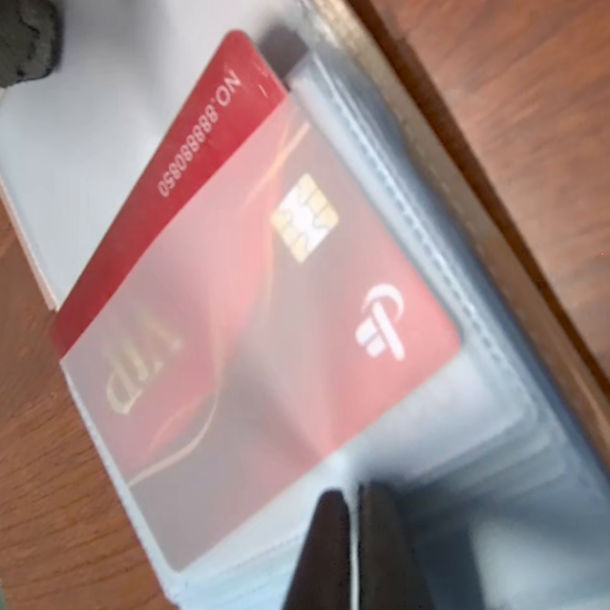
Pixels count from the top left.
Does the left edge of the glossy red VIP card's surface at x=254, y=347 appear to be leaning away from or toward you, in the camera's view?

Away

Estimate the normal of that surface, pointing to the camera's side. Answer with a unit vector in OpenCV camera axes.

(-0.64, 0.29, -0.71)

